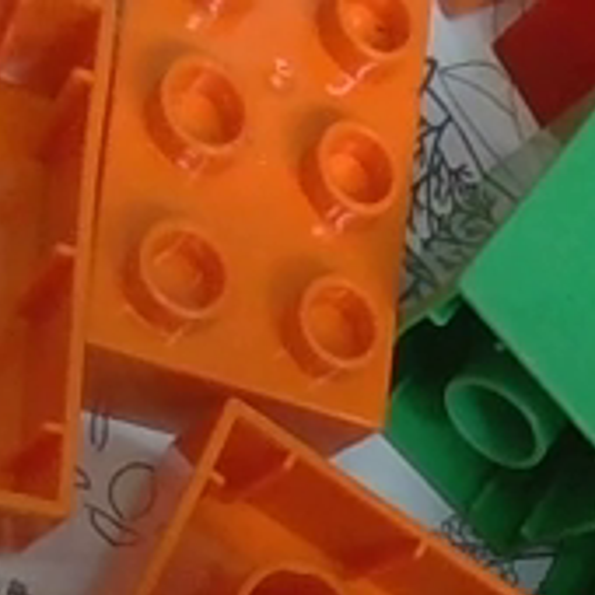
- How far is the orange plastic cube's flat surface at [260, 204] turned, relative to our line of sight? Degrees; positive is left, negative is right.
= -25
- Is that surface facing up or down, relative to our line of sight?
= up
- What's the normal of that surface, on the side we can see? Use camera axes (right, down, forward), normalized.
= x=0.41, y=-0.33, z=-0.85
